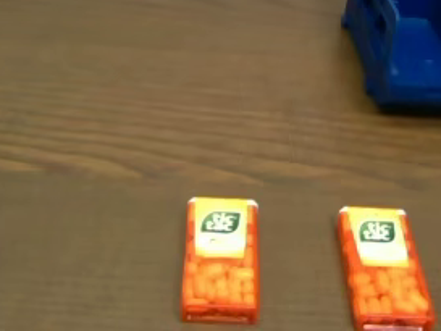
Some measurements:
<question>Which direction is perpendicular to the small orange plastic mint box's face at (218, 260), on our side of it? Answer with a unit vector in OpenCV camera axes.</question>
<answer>[0.04, -0.64, -0.76]</answer>
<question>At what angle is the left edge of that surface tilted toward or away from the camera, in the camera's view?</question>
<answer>toward the camera by 3°</answer>
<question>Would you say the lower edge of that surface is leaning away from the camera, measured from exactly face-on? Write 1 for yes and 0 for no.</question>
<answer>0</answer>
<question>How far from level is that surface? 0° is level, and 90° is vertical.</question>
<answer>4°</answer>
